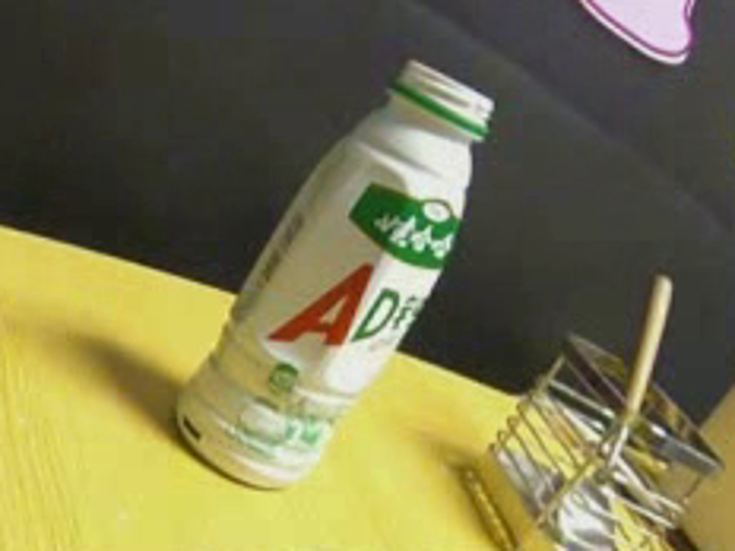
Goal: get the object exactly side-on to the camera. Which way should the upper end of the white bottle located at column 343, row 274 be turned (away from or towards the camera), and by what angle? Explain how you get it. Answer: Ends: upper column 443, row 74; lower column 227, row 473
Axis, lower to upper (right, down, forward): [0.46, -0.88, -0.10]
Result: Turn it 7° away from the camera
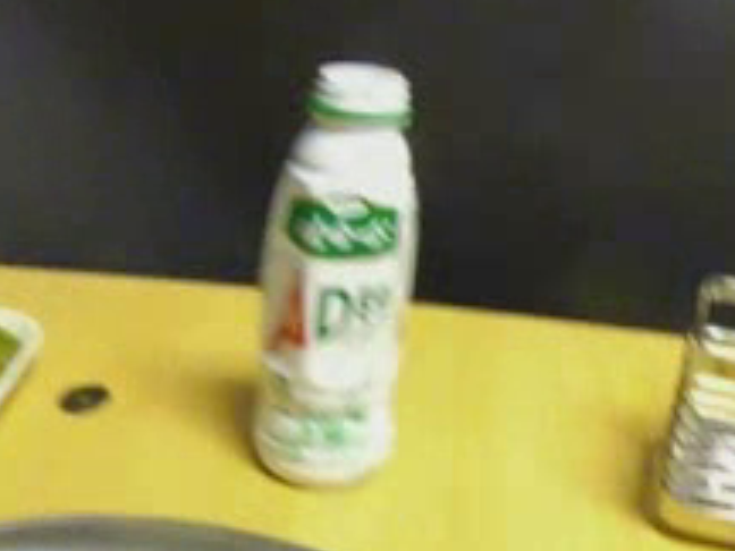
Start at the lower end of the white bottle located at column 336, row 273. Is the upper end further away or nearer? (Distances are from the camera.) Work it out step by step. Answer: Ends: upper column 364, row 63; lower column 321, row 485
Axis, lower to upper (right, down, forward): [0.08, -0.97, -0.24]
Result: Nearer
